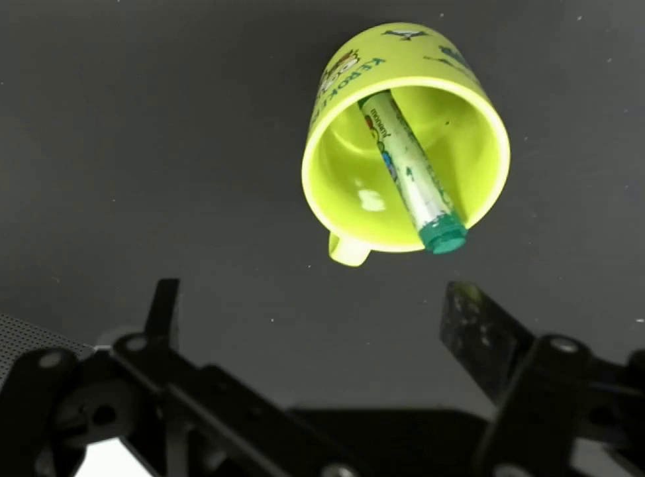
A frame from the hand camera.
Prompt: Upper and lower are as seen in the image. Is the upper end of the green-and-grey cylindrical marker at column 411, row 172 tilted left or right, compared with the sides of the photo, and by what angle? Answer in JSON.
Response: {"direction": "left", "degrees": 25}

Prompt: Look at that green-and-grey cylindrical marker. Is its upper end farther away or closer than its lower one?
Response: farther away

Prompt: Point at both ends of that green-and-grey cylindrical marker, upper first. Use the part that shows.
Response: column 373, row 93 and column 449, row 251

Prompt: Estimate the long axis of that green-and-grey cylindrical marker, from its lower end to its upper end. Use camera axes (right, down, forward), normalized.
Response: x=-0.29, y=-0.86, z=0.41

